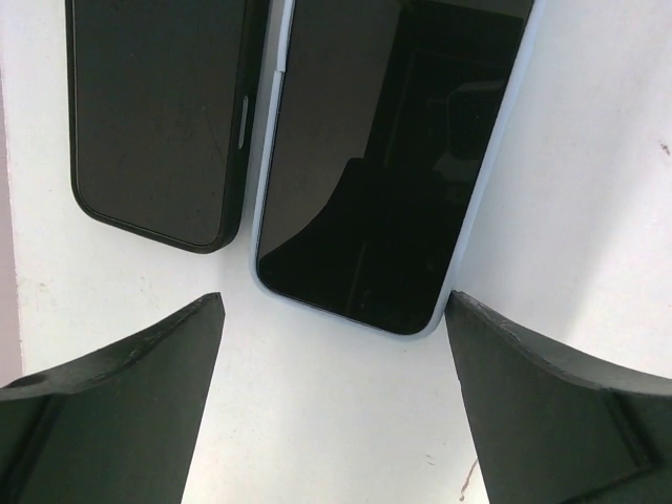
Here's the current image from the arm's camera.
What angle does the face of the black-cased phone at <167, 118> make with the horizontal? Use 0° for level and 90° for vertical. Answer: 2 deg
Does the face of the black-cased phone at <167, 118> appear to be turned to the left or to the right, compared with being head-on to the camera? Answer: left
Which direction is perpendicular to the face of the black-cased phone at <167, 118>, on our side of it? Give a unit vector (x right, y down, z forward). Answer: x=-0.25, y=0.32, z=-0.92
